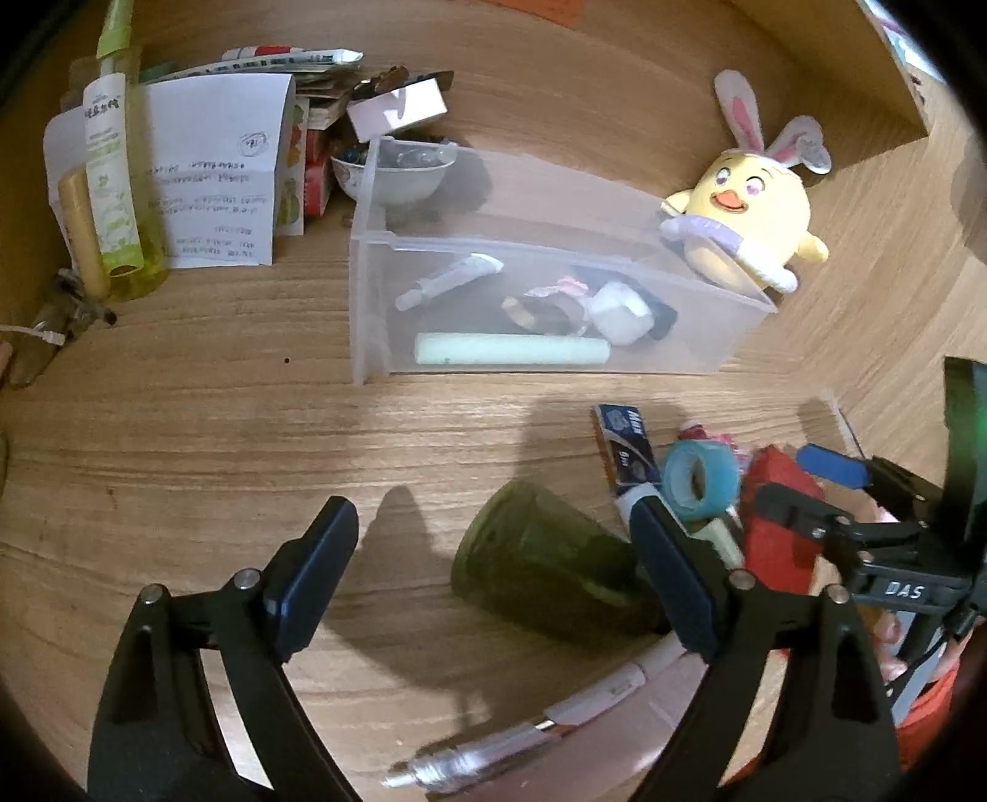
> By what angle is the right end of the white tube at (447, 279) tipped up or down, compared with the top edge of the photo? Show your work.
Ends: right (499, 255); left (394, 306)
Result: 26° up
